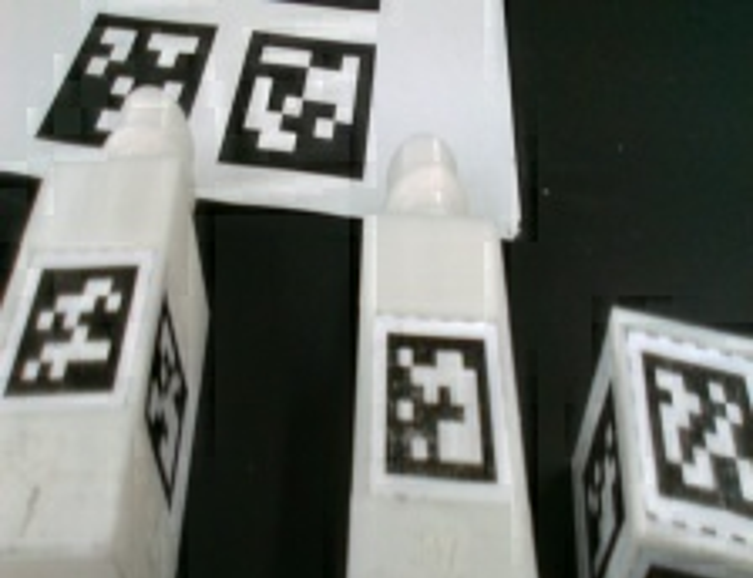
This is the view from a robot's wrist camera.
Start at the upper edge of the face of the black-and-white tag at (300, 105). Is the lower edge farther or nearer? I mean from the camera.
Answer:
nearer
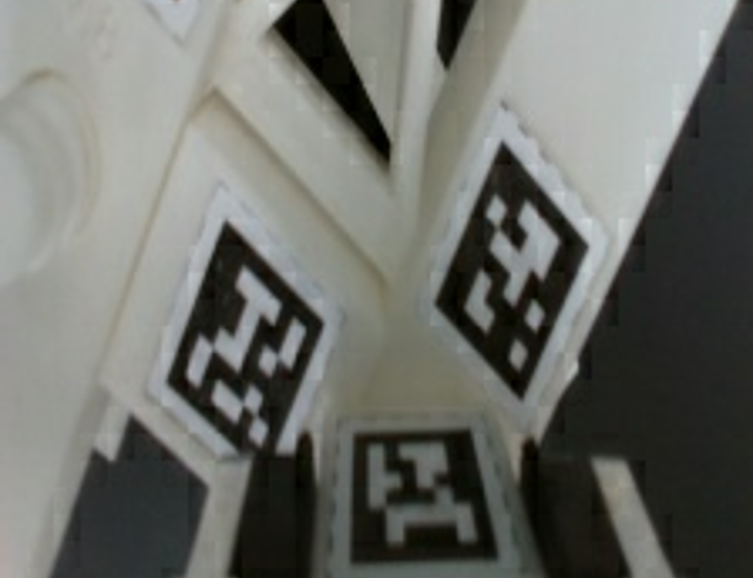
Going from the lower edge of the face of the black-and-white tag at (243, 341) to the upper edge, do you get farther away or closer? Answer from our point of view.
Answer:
closer
